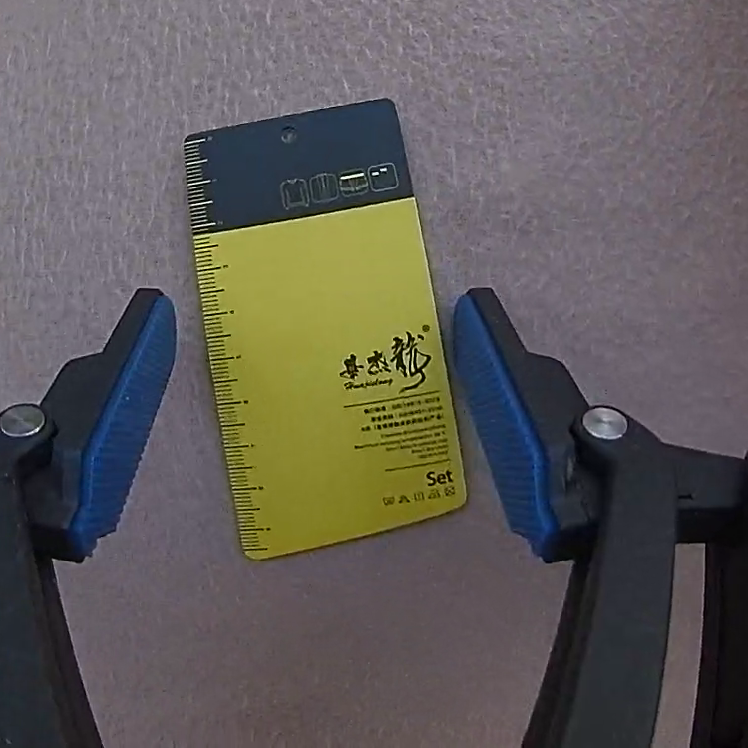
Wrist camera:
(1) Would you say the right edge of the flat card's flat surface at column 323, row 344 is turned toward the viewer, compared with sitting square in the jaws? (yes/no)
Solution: Yes.
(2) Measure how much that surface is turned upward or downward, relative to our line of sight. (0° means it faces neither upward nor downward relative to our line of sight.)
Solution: Down by 3°.
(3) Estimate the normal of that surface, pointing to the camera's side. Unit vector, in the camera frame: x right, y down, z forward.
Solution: [-0.05, 0.09, -0.99]
